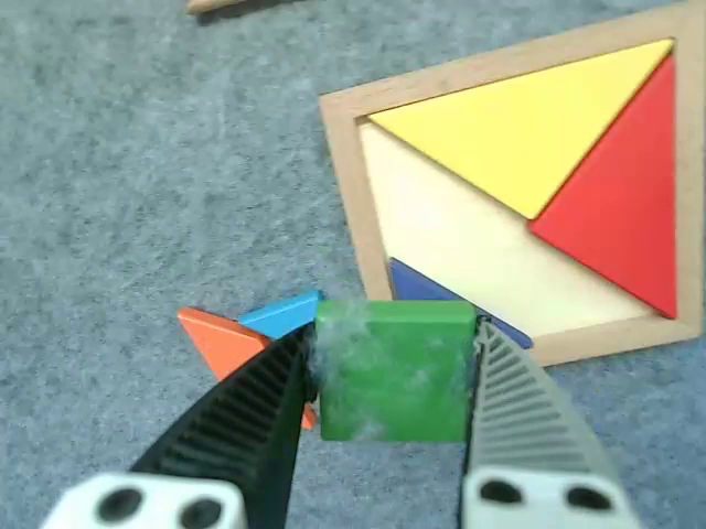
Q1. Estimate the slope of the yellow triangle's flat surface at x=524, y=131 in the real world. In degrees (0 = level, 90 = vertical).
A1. 1°

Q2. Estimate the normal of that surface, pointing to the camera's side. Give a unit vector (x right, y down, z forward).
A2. x=-0.06, y=0.34, z=-0.94

